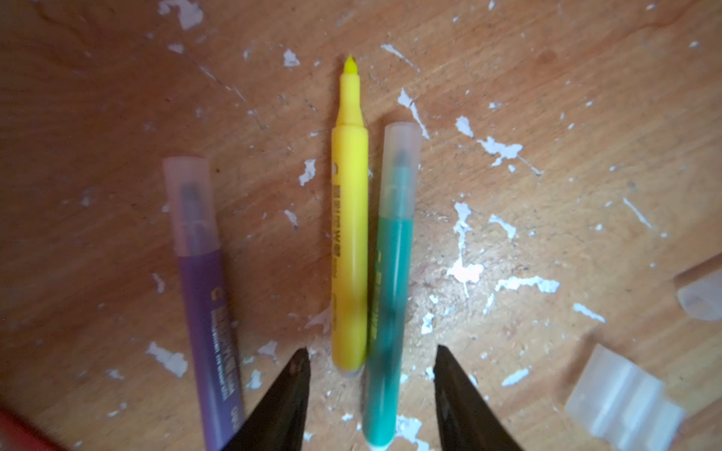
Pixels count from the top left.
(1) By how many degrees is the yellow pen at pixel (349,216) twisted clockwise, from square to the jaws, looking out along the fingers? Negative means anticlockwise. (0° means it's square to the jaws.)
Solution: 1
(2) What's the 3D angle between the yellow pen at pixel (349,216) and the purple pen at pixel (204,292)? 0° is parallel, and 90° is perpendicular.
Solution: 6°
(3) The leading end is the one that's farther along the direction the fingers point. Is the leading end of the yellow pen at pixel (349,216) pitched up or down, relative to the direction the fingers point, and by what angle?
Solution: 68° up
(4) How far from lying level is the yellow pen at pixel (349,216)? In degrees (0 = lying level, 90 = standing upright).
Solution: 1°
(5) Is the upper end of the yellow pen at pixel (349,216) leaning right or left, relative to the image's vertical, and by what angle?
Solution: 0°
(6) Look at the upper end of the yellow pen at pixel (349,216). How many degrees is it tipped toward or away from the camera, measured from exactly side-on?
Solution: 6° toward
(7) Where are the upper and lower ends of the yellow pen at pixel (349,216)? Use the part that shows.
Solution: (349,56) and (349,376)
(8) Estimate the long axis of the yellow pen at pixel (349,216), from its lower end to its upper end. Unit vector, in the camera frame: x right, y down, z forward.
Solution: x=0.00, y=-0.99, z=-0.11
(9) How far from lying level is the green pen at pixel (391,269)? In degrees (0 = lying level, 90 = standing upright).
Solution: 0°
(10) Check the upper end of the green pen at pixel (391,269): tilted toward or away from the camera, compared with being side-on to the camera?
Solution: Toward
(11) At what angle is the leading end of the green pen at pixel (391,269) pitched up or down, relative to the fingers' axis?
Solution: 68° up
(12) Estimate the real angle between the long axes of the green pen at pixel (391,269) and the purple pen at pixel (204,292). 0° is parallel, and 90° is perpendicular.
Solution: 10°
